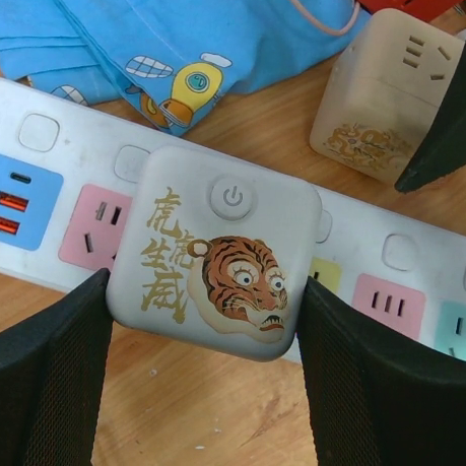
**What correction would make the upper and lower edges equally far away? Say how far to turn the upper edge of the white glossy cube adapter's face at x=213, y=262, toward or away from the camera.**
Turn it 5 degrees toward the camera.

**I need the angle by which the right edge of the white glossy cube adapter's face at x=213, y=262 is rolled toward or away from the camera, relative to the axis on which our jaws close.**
2 degrees away.

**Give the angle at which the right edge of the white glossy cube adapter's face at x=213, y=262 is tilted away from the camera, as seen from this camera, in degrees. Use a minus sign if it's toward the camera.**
2

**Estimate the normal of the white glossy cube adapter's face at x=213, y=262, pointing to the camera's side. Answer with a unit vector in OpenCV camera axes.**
(0.07, -0.16, -0.98)

